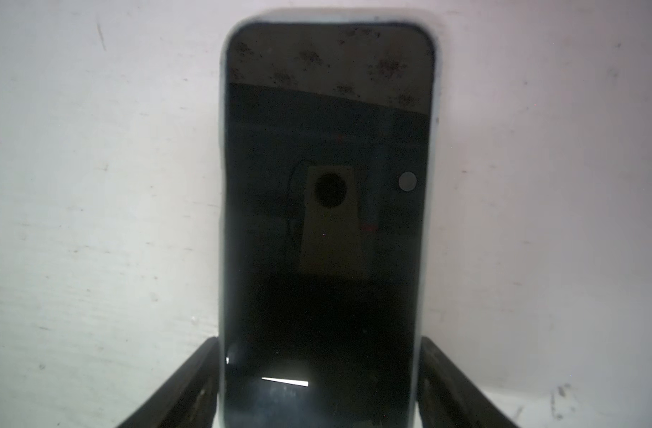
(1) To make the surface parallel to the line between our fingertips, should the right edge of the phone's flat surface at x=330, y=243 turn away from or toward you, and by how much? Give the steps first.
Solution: Normal (right, down, forward): (0.00, 0.05, -1.00)
Line between the fingertips: (1.00, 0.00, 0.06)
Result: Turn it 4° away from me.
